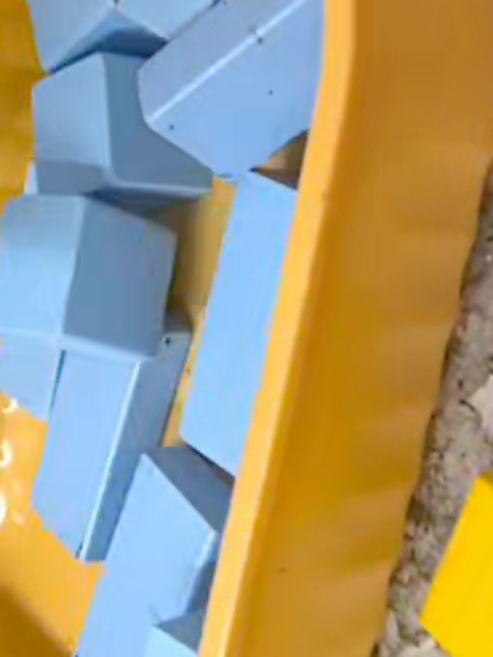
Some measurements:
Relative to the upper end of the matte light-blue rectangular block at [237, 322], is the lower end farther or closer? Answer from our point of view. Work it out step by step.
Ends: lower [206, 468]; upper [268, 177]
Axis, upper to lower (right, down, forward): x=-0.20, y=0.86, z=0.46
Result: Farther

